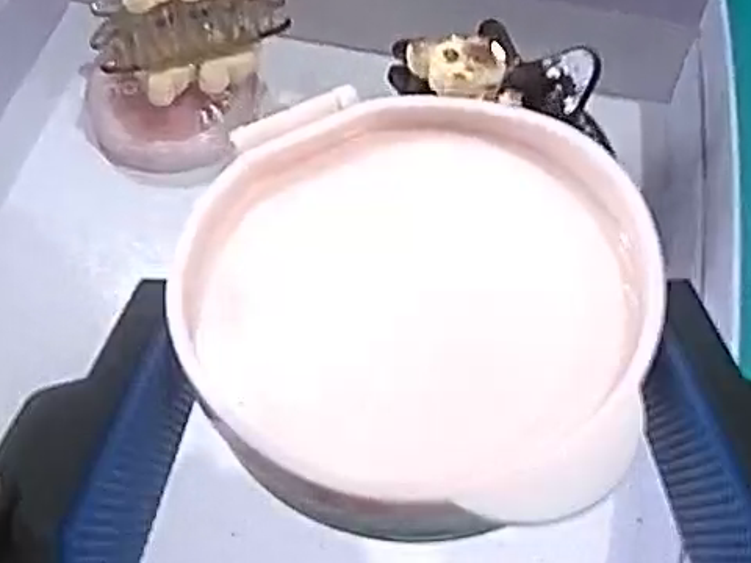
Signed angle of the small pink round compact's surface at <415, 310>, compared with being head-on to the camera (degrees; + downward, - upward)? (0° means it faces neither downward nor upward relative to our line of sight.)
-27
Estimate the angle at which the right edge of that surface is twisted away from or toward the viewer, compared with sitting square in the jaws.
2° toward
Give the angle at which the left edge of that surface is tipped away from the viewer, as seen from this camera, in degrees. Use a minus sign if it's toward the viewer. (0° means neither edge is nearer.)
1
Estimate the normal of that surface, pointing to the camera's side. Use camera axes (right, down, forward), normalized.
[-0.06, -0.47, -0.88]
